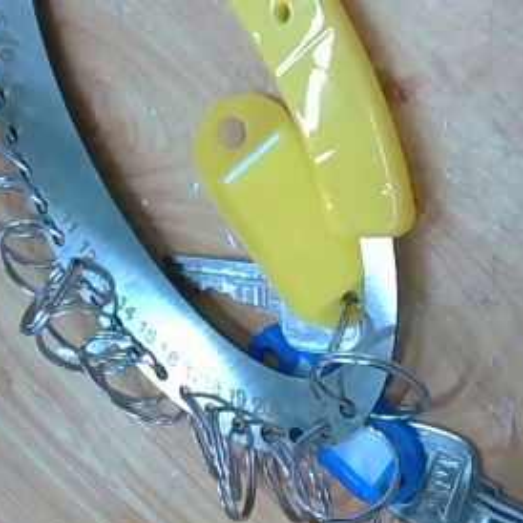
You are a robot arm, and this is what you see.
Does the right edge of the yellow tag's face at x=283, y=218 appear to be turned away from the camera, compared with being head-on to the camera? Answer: no
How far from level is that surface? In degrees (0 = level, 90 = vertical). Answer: 9 degrees
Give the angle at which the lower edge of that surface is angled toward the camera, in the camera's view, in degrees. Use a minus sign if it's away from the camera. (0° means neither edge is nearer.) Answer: -2
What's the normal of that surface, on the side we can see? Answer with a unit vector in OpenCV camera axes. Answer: x=-0.55, y=0.08, z=-0.83
